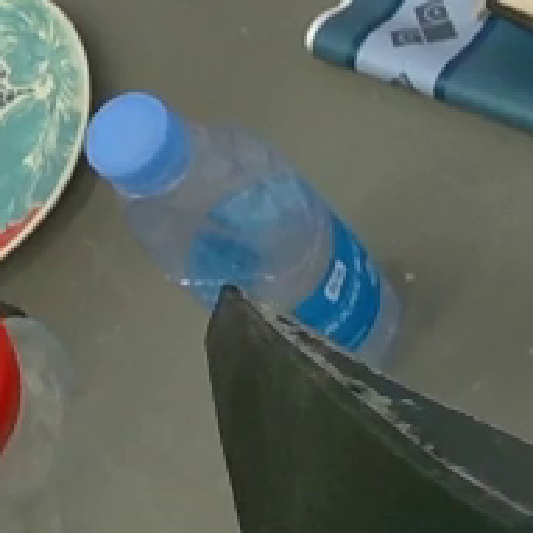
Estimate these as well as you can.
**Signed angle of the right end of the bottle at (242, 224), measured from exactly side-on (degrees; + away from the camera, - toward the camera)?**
50

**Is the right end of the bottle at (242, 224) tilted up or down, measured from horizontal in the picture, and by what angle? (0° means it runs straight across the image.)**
down by 35°

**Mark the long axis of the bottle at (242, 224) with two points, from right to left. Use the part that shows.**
(404, 338) and (92, 119)

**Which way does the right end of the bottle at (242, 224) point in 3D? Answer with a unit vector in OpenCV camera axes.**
x=0.52, y=0.36, z=0.77

